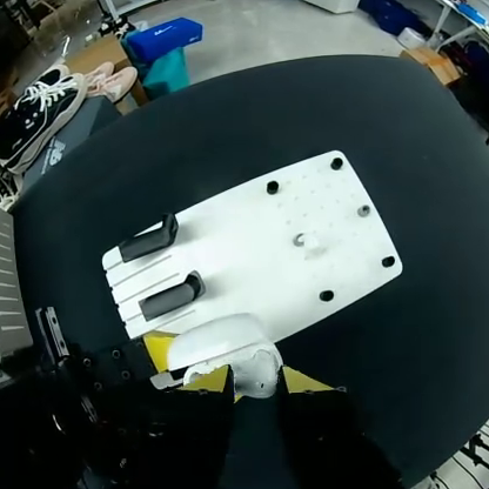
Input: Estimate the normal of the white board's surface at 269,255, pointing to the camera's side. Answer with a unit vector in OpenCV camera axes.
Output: [-0.03, -0.20, -0.98]
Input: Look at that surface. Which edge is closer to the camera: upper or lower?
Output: lower
